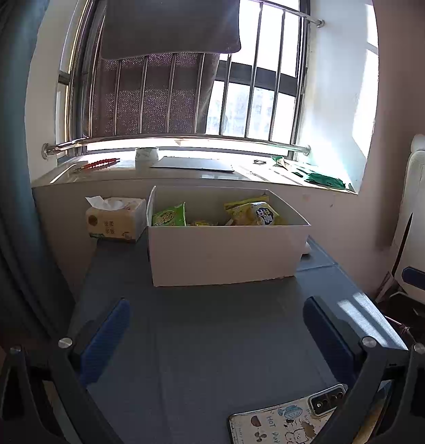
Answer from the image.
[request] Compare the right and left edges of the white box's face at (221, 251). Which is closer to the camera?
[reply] The left edge.
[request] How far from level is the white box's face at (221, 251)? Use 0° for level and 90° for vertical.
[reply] 90 degrees.
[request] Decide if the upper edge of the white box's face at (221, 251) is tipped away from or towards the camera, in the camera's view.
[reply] Towards the camera.
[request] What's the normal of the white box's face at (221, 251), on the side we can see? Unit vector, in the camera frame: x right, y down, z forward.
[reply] x=0.18, y=0.45, z=-0.87
